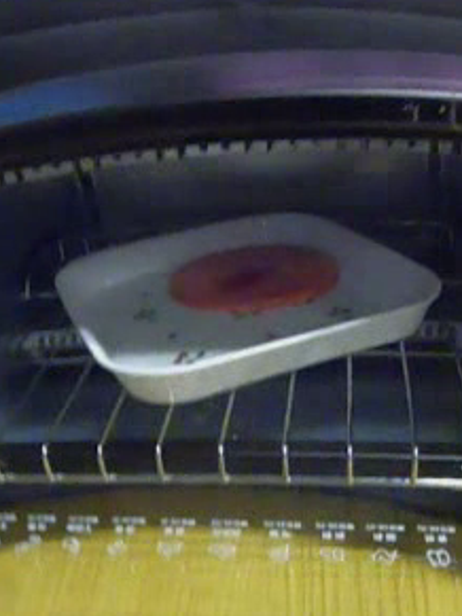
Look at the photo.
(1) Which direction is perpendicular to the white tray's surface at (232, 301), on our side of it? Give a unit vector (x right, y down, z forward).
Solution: (-0.13, -0.85, -0.50)
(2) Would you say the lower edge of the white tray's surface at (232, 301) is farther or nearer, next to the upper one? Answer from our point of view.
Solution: Nearer.
